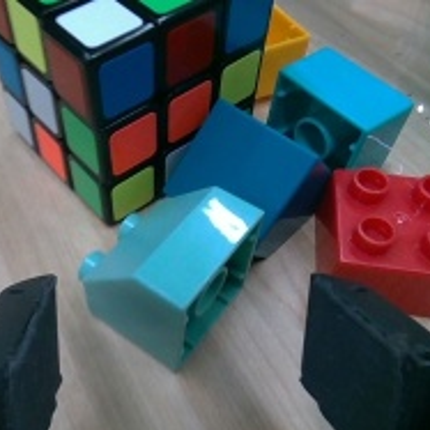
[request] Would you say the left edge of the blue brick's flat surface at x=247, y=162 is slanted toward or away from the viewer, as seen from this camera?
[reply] away from the viewer
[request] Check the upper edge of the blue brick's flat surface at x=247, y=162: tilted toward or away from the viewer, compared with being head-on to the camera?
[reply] away from the viewer
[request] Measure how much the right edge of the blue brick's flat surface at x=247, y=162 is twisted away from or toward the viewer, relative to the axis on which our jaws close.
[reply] toward the viewer by 31 degrees
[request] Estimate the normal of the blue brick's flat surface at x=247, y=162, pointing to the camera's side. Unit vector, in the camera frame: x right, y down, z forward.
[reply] (-0.38, -0.09, -0.92)
